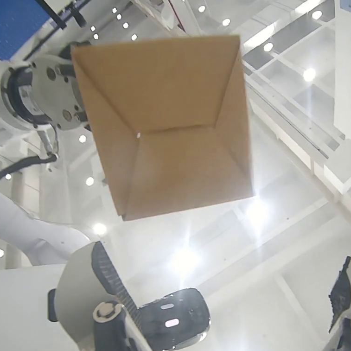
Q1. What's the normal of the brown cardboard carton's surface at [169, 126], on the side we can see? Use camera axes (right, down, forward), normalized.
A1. x=0.01, y=0.04, z=-1.00

